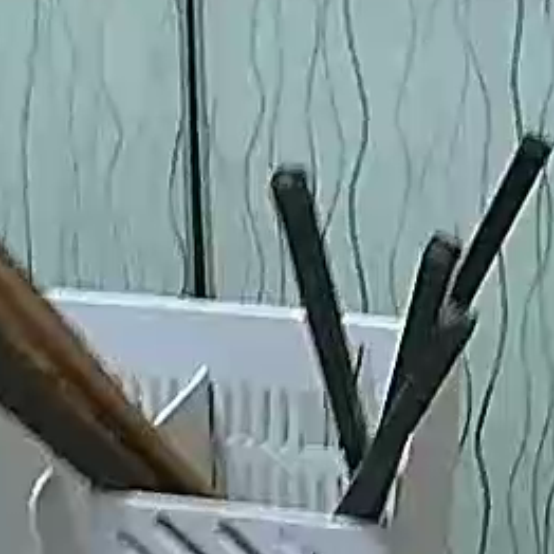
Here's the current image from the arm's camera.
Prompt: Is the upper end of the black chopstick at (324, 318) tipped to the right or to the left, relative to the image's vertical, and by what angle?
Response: 14 degrees to the left

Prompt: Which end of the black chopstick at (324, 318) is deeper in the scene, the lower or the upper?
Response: the lower end

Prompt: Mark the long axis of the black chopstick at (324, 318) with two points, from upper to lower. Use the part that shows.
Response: (285, 167) and (362, 469)

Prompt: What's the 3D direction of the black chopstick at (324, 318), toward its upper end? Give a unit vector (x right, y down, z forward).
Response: [-0.20, -0.71, -0.67]

